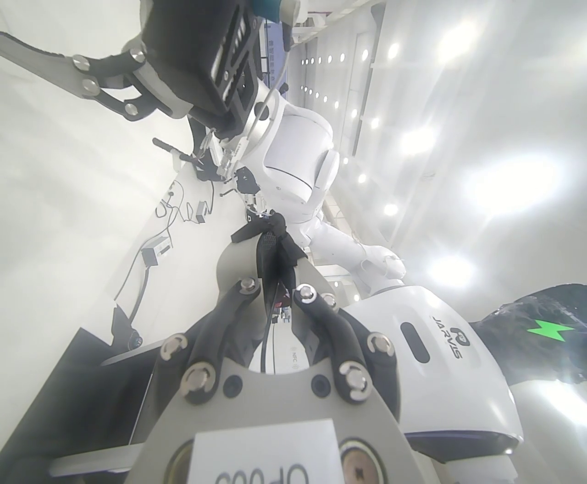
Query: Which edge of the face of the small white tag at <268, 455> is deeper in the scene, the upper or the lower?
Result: Upper
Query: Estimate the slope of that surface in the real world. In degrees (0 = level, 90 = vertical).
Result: 88°
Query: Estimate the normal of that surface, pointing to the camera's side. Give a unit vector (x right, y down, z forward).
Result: (0.03, -0.83, -0.56)
